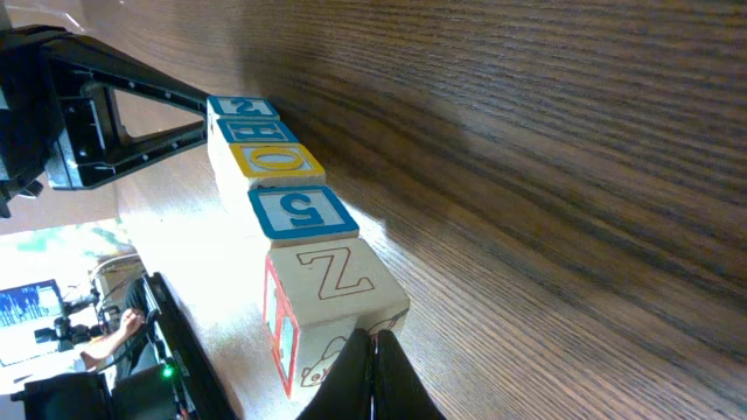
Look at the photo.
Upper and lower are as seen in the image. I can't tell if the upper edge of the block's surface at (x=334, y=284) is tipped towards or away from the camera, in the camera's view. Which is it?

Away.

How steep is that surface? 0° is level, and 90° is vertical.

88°.

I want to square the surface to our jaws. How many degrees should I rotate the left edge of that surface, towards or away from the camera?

Turn it away from the camera by 10°.

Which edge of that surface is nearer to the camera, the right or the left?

Left.

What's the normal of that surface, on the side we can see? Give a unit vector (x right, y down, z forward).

(0.19, -0.85, -0.50)

